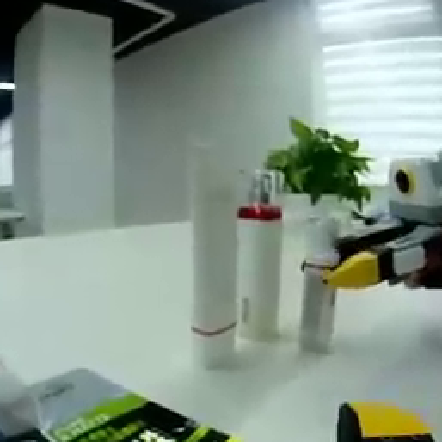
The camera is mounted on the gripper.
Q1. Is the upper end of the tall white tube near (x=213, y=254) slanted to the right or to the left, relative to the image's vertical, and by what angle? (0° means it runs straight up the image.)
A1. Left by 2°.

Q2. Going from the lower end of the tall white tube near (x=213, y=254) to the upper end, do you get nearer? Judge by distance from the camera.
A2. Yes.

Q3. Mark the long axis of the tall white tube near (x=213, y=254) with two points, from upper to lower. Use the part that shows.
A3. (x=208, y=142) and (x=214, y=365)

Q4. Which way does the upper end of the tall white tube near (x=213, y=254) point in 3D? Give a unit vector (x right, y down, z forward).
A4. (-0.04, -1.00, -0.08)

